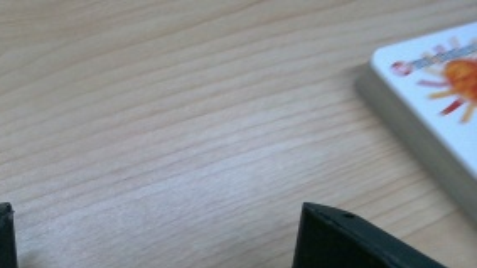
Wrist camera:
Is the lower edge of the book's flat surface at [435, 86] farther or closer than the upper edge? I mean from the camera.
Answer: Closer
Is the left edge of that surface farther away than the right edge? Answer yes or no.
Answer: No
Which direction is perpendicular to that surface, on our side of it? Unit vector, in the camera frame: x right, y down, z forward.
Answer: [0.25, -0.60, -0.76]
